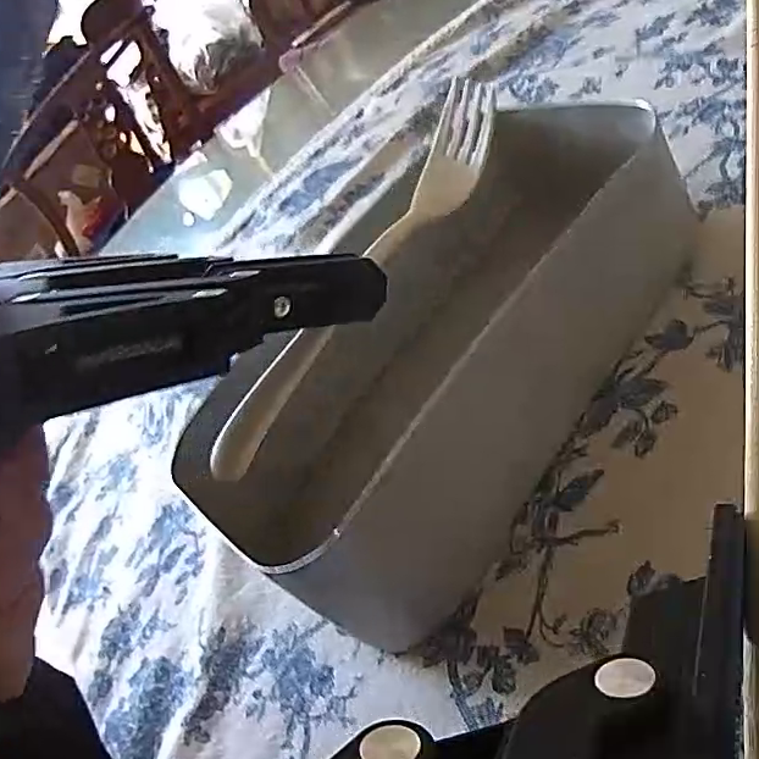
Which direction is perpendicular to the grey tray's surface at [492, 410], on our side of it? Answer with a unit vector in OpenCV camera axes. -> (0.56, 0.19, -0.81)
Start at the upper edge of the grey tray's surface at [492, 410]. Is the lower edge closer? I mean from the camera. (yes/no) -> no
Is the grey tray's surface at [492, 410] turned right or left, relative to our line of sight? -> right
